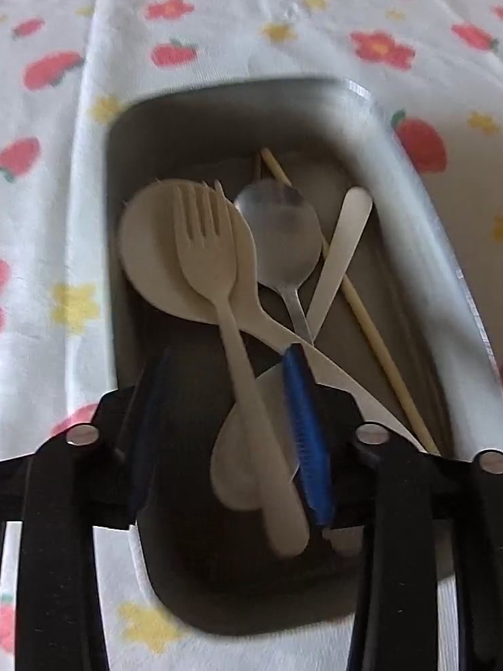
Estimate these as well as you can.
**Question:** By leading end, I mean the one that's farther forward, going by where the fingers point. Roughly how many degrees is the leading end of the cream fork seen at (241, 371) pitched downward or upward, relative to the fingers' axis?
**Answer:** 48° upward.

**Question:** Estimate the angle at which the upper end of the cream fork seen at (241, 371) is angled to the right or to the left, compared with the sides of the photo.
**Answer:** 16° to the left.

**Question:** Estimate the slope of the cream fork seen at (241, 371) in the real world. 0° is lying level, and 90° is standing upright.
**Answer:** 3°.

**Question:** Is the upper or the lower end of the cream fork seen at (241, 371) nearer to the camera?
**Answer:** The lower end.

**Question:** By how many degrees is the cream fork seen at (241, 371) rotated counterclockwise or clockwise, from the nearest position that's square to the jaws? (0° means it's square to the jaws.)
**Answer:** 20° counterclockwise.

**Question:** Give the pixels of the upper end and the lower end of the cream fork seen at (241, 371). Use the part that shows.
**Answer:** (187, 183) and (297, 555)

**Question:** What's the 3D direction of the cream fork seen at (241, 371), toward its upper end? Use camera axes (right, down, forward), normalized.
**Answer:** (-0.29, -0.93, 0.23)

